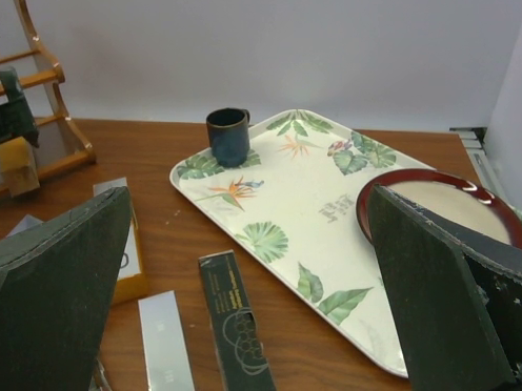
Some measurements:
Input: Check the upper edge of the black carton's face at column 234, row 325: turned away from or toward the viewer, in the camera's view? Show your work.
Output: Normal (right, down, forward): x=-0.05, y=-0.75, z=-0.66
Result: away from the viewer
